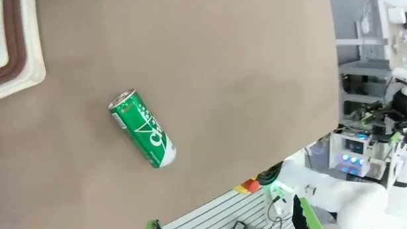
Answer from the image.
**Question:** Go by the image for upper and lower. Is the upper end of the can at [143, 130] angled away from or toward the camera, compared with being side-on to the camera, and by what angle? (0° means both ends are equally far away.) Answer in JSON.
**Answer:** {"direction": "toward", "degrees": 20}

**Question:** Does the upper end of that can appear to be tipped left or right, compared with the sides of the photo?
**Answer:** Left.

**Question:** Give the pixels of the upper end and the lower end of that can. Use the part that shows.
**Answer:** [119, 95] and [169, 164]

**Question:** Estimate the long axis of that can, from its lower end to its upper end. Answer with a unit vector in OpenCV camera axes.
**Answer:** (-0.45, -0.79, -0.41)

